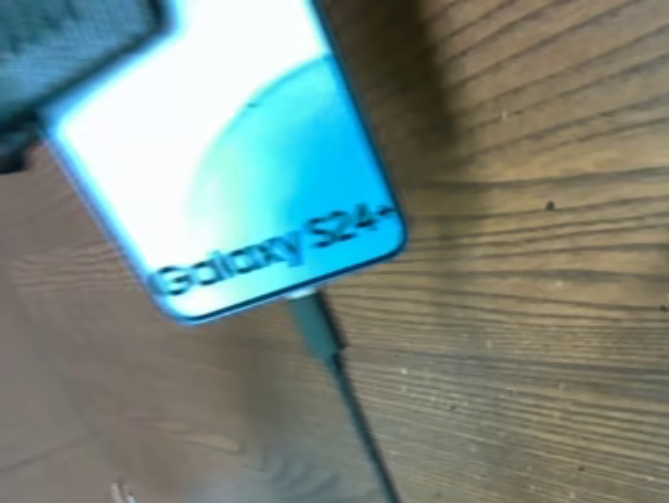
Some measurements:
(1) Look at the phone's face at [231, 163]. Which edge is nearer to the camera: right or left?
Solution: right
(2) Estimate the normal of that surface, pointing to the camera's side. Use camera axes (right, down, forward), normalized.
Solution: (-0.23, 0.26, -0.94)
